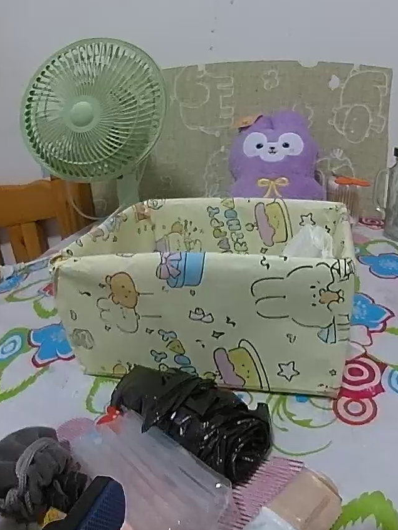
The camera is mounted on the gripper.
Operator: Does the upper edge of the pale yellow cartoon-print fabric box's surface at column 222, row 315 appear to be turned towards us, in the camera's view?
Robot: yes
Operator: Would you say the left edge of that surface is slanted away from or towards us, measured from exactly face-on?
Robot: away
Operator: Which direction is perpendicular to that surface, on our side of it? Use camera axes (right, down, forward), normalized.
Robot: x=-0.27, y=0.39, z=-0.88
